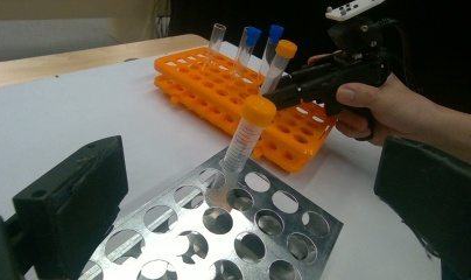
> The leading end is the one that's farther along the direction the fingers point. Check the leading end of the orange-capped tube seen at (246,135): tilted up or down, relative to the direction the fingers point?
Down
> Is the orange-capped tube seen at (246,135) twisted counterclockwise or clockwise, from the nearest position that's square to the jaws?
Clockwise
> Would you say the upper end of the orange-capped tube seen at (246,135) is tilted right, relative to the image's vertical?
Yes
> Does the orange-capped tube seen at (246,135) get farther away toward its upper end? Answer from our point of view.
No
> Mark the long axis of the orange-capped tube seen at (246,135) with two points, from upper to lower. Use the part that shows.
(265,98) and (228,171)
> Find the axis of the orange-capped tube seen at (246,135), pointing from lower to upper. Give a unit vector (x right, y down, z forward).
x=0.35, y=-0.74, z=-0.58
